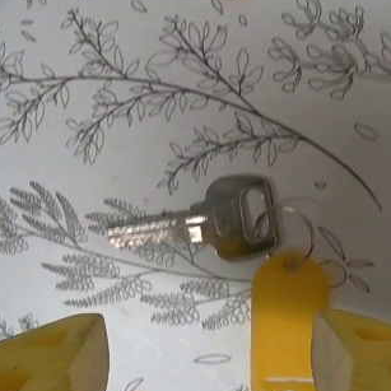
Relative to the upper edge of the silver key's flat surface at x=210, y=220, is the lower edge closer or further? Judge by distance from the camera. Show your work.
Normal (right, down, forward): (-0.20, 0.09, -0.98)
Result: Further
